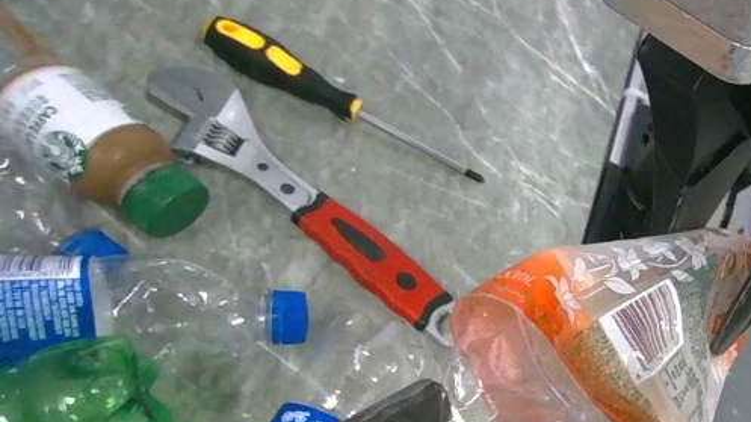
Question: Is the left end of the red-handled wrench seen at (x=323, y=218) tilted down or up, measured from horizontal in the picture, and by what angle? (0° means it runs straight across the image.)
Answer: 40° up

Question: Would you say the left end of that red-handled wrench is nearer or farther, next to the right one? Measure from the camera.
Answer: Farther

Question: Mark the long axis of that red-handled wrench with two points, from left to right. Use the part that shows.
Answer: (x=149, y=75) and (x=461, y=332)

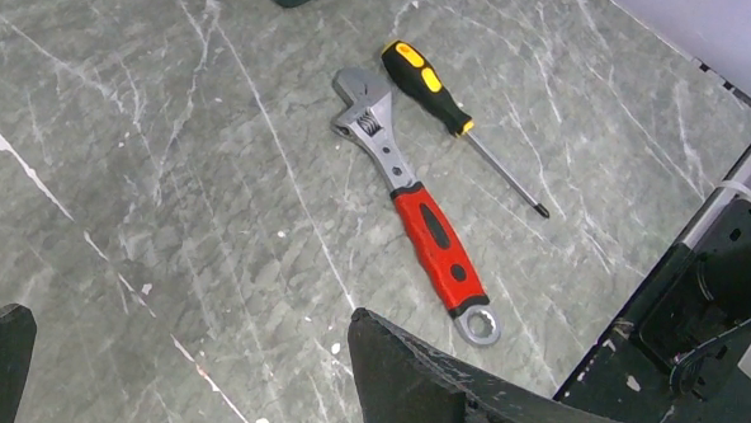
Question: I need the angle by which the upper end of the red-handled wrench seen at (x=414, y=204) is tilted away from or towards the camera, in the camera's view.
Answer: 17° away

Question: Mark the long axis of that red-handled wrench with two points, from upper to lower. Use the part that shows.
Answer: (x=342, y=69) and (x=488, y=345)

